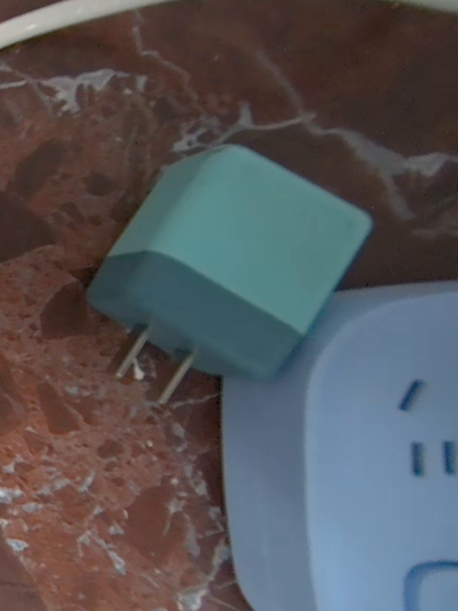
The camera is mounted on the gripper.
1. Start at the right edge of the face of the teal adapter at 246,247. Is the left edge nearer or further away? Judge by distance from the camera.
nearer
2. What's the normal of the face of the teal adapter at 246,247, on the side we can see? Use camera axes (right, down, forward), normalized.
[0.60, -0.04, -0.80]
